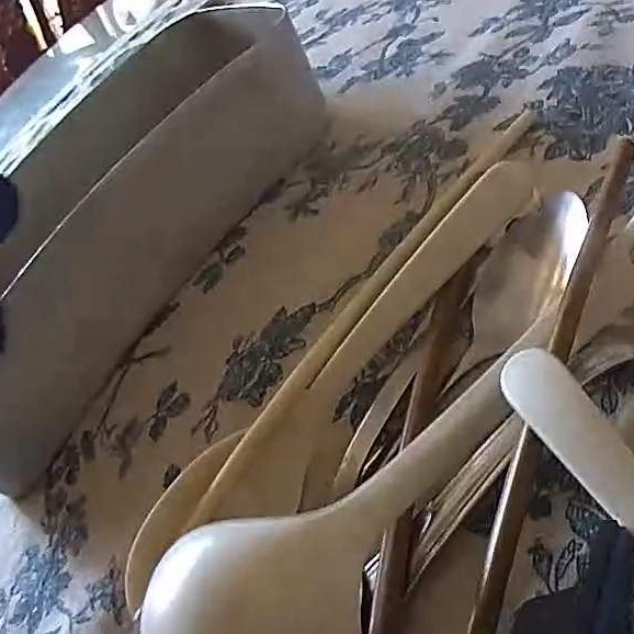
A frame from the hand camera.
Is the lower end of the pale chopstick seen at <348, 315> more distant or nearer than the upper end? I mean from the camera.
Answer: Nearer
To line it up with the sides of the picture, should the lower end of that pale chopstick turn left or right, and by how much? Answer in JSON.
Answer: {"turn": "right", "degrees": 39}
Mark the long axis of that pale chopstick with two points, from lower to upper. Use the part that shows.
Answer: <193, 536> and <532, 113>
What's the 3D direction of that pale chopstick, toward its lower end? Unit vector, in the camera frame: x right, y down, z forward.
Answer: [-0.59, 0.68, -0.43]
